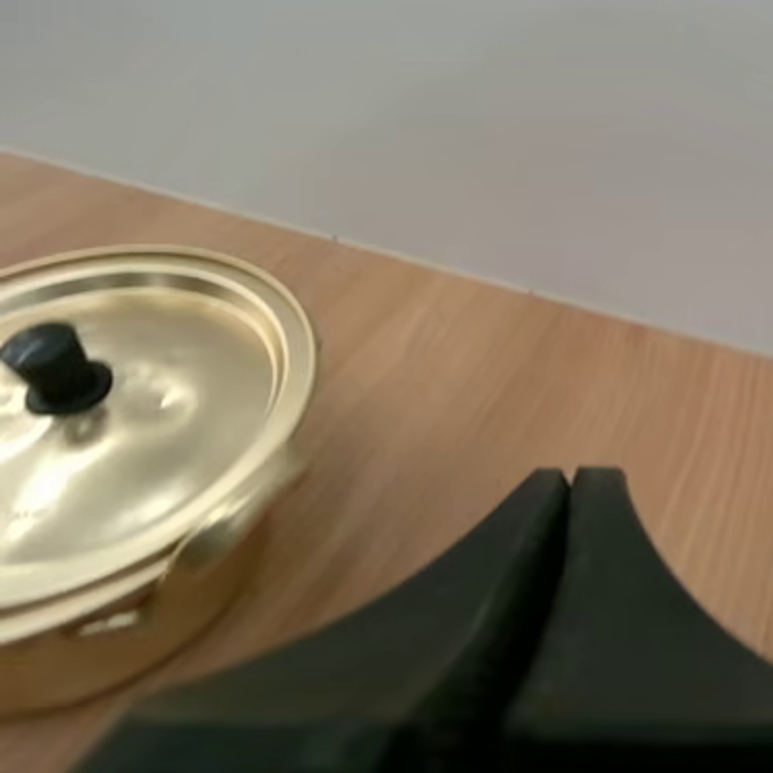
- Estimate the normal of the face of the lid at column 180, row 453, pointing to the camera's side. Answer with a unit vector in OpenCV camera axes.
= (-0.06, -0.69, -0.72)
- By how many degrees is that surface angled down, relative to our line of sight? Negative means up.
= -41
